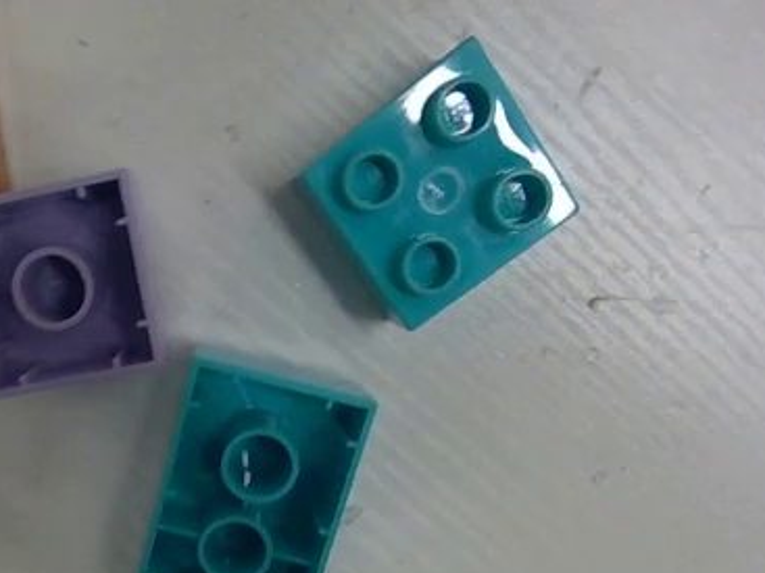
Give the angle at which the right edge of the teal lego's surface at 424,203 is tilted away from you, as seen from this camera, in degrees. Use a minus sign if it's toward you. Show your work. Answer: Normal (right, down, forward): (0.14, 0.05, -0.99)
Result: 11
